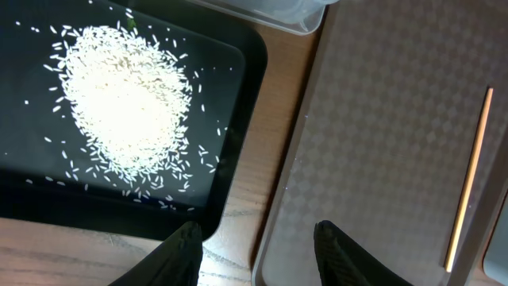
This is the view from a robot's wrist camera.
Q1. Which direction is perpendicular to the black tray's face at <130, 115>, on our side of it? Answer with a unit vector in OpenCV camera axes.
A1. x=0.22, y=0.17, z=-0.96

